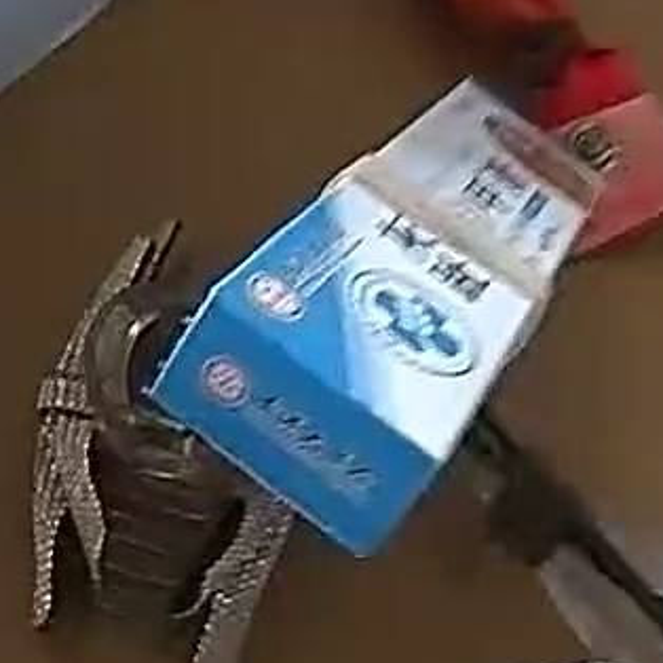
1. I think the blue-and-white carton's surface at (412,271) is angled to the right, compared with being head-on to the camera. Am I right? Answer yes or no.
yes
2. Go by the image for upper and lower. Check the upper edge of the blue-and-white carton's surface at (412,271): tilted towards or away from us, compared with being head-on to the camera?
away
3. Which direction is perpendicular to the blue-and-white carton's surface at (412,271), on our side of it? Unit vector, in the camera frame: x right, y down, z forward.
[0.50, -0.69, -0.53]
